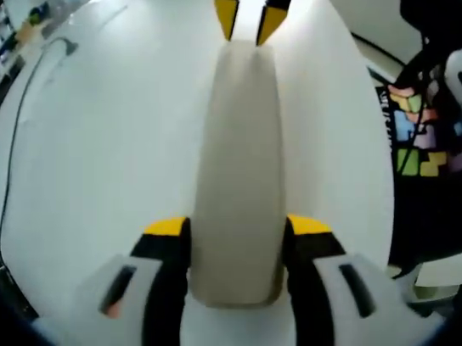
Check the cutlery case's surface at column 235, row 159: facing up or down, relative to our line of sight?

Up

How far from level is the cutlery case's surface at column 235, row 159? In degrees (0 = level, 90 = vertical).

3 deg

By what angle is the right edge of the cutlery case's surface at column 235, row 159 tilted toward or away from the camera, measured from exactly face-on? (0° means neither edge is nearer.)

Away from the camera by 5 deg

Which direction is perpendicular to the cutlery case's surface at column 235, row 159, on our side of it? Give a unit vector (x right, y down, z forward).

x=0.06, y=-0.29, z=-0.95

